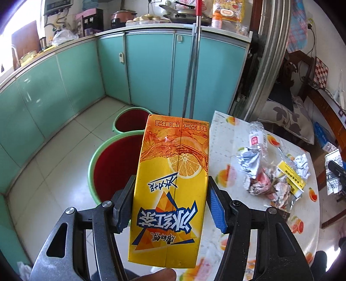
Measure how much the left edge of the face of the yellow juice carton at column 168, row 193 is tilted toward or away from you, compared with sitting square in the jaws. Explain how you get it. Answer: Normal (right, down, forward): x=0.08, y=-0.42, z=-0.91
Line between the fingertips: x=1.00, y=0.01, z=0.03
Result: toward by 3 deg
